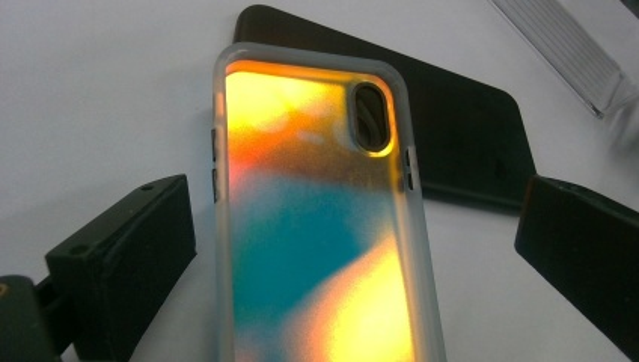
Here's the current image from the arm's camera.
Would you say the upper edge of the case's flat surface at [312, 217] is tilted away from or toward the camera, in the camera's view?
away
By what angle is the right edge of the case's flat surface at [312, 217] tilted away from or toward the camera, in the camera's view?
19° away
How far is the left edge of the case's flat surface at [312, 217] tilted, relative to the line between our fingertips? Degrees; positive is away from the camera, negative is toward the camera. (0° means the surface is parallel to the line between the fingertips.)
-20
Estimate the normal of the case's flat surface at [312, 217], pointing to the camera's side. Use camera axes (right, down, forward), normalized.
[0.33, -0.28, -0.90]
